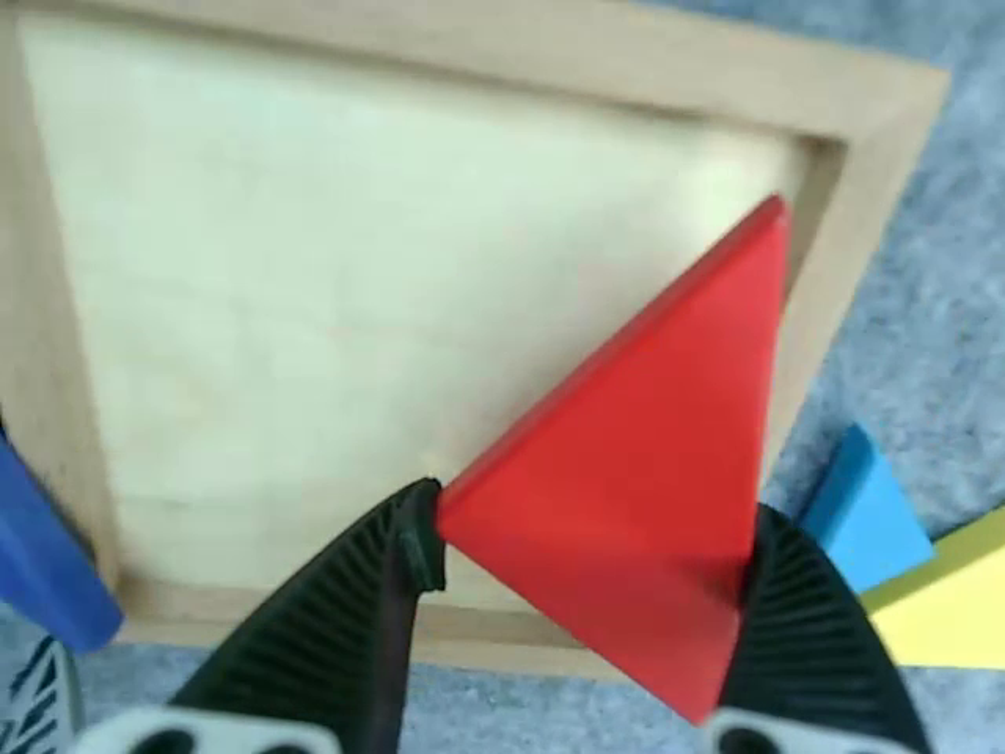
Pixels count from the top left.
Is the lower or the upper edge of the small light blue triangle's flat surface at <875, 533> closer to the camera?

upper

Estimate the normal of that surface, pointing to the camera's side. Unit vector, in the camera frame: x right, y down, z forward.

x=0.05, y=0.52, z=-0.85

